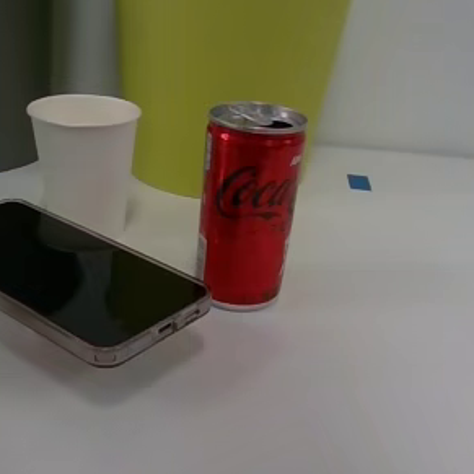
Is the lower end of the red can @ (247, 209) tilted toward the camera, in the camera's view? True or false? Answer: false
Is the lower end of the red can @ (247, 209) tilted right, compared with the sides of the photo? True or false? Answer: false
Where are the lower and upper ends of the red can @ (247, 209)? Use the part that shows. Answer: (230, 308) and (265, 103)
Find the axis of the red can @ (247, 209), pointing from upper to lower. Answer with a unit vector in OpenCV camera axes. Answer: [-0.14, 0.89, 0.43]
